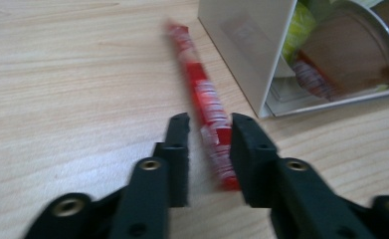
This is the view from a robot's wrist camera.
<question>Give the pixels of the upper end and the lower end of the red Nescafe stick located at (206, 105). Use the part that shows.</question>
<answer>(178, 18) and (233, 190)</answer>
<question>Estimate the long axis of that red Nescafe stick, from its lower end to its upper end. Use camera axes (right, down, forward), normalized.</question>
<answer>x=-0.23, y=-0.84, z=0.49</answer>
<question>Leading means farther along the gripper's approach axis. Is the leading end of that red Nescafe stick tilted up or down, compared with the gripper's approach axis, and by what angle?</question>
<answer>Up by 41°</answer>
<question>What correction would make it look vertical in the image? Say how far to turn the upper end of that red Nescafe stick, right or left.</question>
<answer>Turn it right by 18°</answer>
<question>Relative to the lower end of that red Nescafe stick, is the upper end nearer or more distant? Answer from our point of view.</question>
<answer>More distant</answer>
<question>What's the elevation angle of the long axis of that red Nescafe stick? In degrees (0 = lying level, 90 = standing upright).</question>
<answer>1°</answer>
